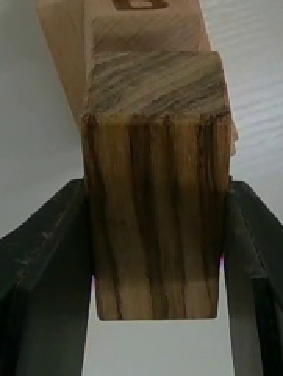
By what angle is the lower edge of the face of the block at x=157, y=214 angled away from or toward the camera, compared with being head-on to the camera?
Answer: 34 degrees away
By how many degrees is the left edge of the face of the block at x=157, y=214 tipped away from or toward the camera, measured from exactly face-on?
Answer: 2 degrees toward
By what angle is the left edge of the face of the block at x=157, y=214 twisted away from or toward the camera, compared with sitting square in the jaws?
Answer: 4 degrees toward
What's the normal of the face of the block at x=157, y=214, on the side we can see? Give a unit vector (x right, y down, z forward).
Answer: (0.01, 0.53, -0.85)
